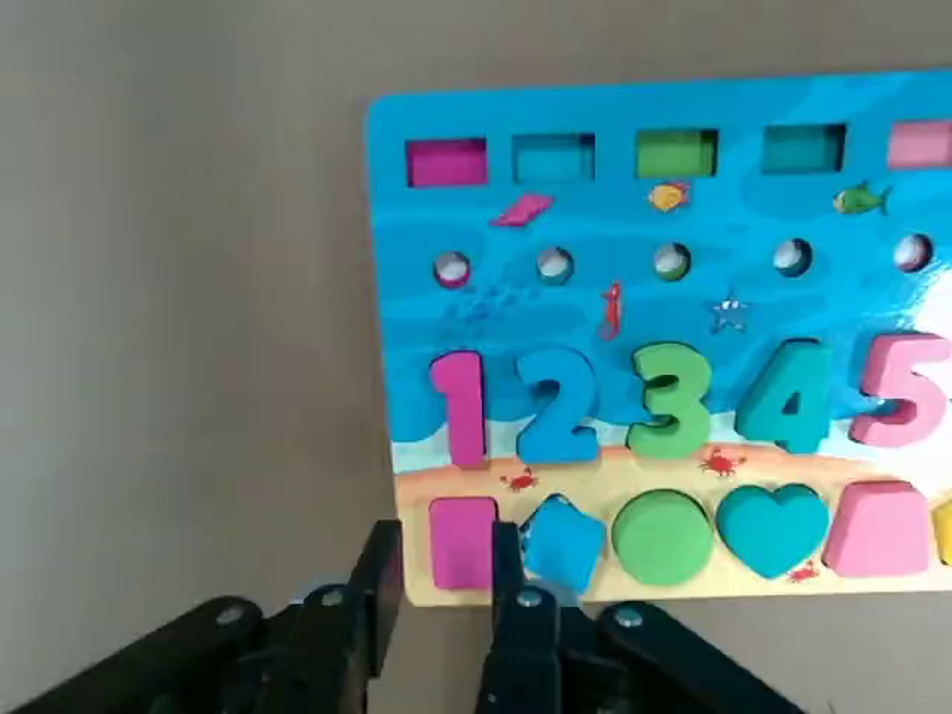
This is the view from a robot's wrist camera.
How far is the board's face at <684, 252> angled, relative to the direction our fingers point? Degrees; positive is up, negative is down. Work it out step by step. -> Normal (right, down, forward): x=-0.02, y=0.19, z=-0.98
Fingers: x=0.02, y=-0.11, z=0.99
Result: -4
